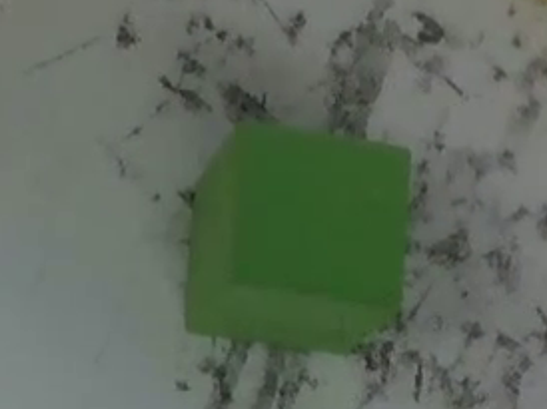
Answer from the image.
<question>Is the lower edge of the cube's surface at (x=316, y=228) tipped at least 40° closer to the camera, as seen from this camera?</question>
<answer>no</answer>
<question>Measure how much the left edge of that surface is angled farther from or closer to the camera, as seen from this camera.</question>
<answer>16° closer</answer>
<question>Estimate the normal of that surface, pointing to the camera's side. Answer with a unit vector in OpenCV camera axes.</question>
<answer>[0.24, -0.31, -0.92]</answer>
